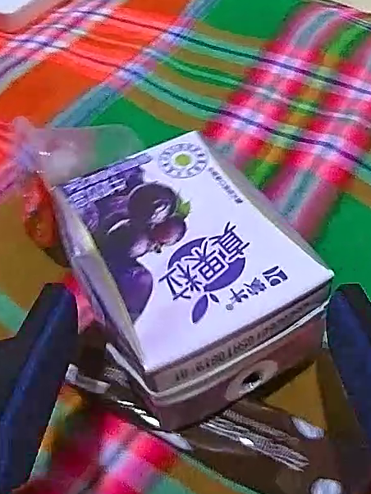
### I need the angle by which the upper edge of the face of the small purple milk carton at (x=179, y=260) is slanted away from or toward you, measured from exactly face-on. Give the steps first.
Normal (right, down, forward): [-0.08, -0.60, -0.80]
Result: 35 deg away

